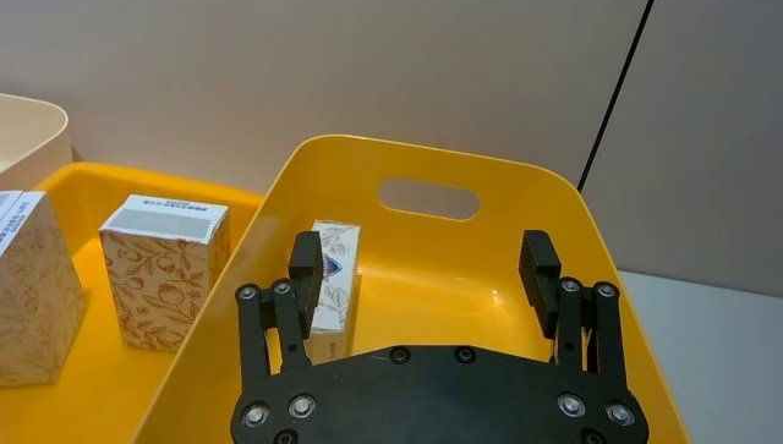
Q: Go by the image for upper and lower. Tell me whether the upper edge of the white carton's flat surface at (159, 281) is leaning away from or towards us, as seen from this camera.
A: towards
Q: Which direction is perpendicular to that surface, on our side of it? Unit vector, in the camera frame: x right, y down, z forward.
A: [-0.03, 0.60, -0.80]
